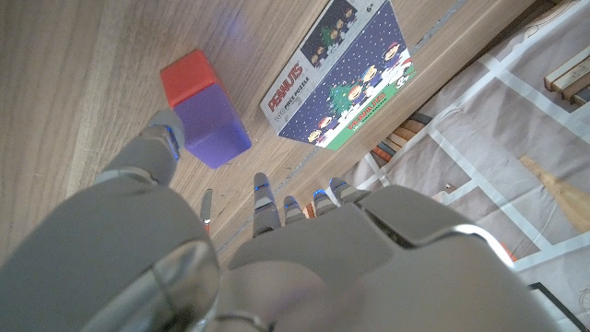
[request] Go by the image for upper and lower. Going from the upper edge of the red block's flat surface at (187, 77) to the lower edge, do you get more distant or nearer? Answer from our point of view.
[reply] Nearer
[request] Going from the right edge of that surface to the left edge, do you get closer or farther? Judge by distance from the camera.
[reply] Farther
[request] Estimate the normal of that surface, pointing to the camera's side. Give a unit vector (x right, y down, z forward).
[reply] x=-0.16, y=-0.37, z=-0.92
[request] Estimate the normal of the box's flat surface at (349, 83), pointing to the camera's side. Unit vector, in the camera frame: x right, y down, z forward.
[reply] x=0.46, y=0.79, z=-0.41
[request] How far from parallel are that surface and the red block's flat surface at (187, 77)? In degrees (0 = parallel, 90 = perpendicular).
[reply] 89 deg
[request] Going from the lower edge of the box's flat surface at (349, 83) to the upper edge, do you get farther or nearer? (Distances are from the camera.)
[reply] Nearer
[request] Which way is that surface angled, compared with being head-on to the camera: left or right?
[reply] Right
